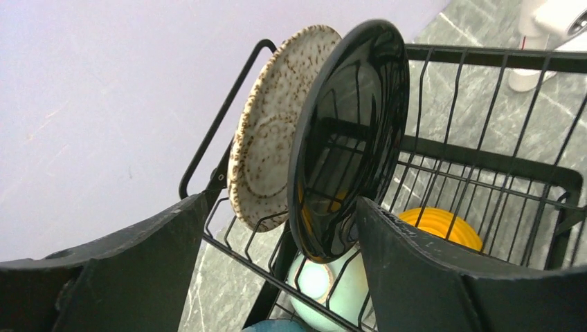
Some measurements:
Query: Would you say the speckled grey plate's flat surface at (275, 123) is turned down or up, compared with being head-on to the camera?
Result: down
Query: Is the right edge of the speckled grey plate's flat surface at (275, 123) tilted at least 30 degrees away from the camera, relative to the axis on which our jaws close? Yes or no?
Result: yes
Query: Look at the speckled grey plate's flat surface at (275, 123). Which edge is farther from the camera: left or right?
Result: the right edge
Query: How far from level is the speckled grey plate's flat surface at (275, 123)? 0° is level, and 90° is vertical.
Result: 88 degrees
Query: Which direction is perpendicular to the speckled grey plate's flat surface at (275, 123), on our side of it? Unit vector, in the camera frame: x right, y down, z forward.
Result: (0.77, 0.25, -0.59)
